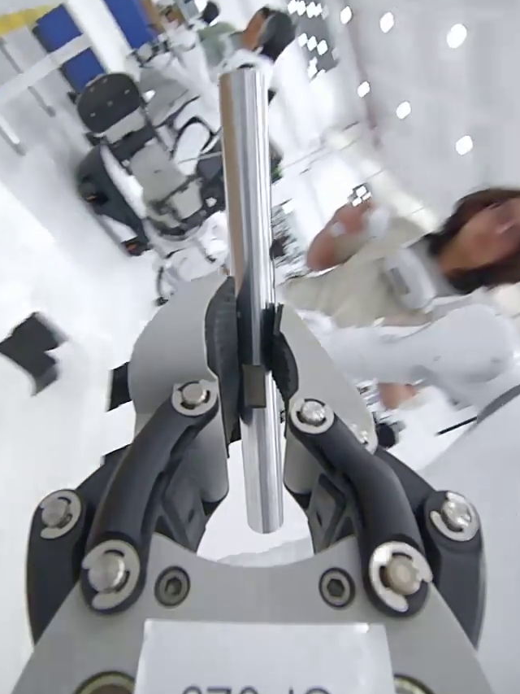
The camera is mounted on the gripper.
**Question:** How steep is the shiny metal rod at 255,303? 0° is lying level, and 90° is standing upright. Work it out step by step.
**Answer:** Ends: lower 266,532; upper 243,68
Axis, upper to lower (right, down, forward): [0.05, 0.95, 0.31]
Up: [0.90, -0.41, -0.14]
Result: 23°.

